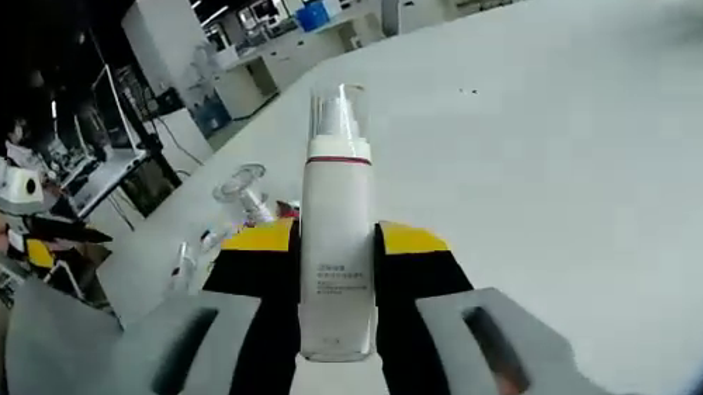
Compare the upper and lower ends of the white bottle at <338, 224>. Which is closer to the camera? lower
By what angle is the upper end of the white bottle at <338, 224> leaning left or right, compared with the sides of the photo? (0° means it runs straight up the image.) left by 1°
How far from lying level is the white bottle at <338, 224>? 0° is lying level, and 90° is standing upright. 34°
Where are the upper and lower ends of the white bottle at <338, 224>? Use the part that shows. <336, 85> and <340, 360>
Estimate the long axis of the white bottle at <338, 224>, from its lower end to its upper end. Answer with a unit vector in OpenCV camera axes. [-0.03, -0.98, 0.21]
